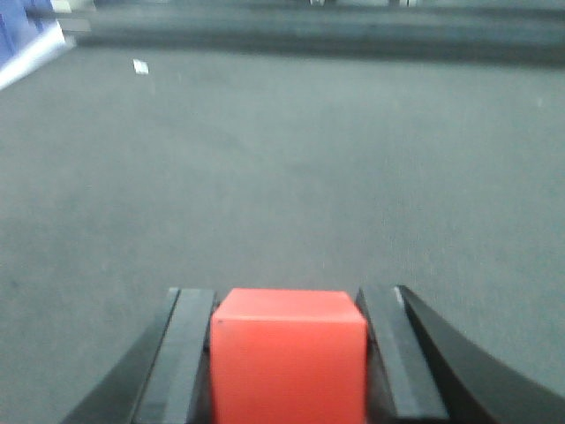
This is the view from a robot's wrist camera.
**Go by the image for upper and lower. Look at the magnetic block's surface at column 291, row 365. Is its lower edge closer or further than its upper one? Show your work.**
Normal (right, down, forward): (-0.01, 0.08, -1.00)
Result: Further.

